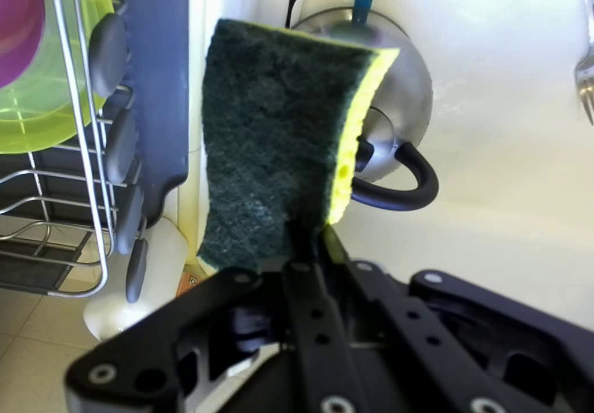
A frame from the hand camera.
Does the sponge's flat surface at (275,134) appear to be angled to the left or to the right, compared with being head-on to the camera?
Left.
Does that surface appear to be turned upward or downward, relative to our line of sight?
Down.
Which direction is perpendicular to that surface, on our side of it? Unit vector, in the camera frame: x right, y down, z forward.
x=-0.35, y=0.41, z=-0.84
